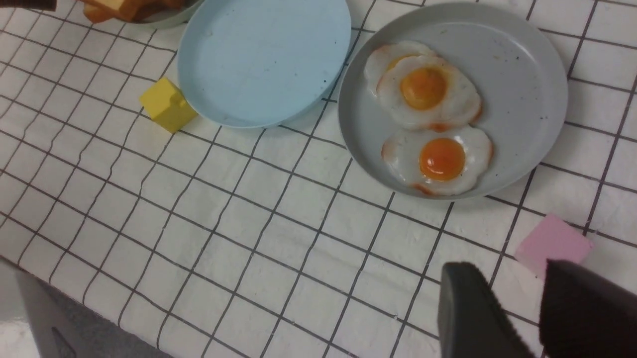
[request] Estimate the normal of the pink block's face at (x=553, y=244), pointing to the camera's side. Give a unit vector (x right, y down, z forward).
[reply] (-0.31, -0.32, -0.89)
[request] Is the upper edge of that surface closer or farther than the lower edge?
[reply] Farther
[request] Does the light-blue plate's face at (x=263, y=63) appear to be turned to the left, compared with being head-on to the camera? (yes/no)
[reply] Yes
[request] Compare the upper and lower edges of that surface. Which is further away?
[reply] The upper edge
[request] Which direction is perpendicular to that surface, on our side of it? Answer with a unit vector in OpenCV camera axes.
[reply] (-0.28, -0.31, -0.91)
